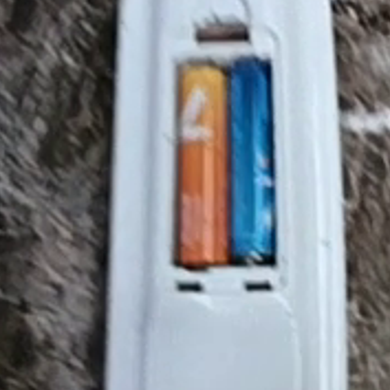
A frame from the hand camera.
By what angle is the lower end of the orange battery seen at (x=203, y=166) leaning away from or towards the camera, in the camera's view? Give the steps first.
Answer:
Ends: lower (x=205, y=265); upper (x=201, y=66)
Axis, upper to lower (right, down, forward): x=0.02, y=0.97, z=-0.22
Result: towards by 15°
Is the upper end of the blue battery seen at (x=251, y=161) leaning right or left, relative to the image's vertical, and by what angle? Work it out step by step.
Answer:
Ends: upper (x=246, y=60); lower (x=254, y=263)
Result: left by 2°
